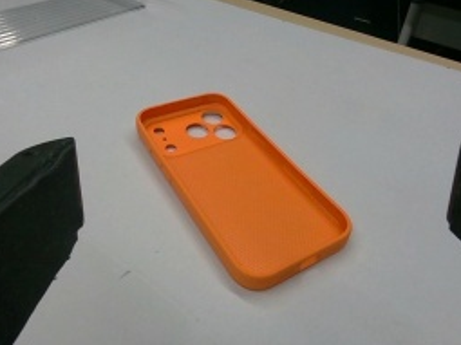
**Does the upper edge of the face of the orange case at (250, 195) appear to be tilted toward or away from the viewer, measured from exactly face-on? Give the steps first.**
Normal (right, down, forward): (0.08, -0.73, -0.68)
Result: Away

